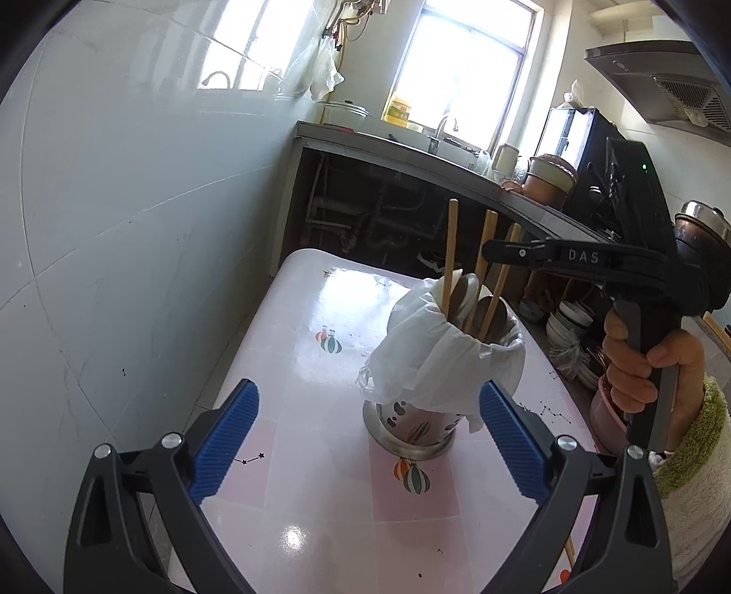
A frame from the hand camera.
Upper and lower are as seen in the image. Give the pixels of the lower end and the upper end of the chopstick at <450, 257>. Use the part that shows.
<443, 316> and <454, 198>
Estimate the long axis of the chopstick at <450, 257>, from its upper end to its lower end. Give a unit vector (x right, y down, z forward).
x=0.00, y=0.93, z=0.37
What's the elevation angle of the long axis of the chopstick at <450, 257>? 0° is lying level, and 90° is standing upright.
72°
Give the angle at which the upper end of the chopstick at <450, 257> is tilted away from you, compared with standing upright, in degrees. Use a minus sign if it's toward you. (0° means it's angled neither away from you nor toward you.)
2
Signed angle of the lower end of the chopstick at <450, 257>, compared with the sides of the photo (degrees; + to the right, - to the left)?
-5
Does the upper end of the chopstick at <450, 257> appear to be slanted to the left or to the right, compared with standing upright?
left
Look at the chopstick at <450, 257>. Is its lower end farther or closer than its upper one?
farther
